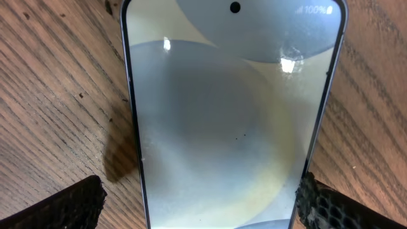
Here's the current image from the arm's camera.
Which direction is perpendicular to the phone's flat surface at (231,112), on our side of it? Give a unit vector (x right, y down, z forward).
(-0.01, 0.36, -0.93)
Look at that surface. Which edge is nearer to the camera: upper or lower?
Upper
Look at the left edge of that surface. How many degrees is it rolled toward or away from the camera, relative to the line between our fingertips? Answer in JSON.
{"direction": "none", "degrees": 0}
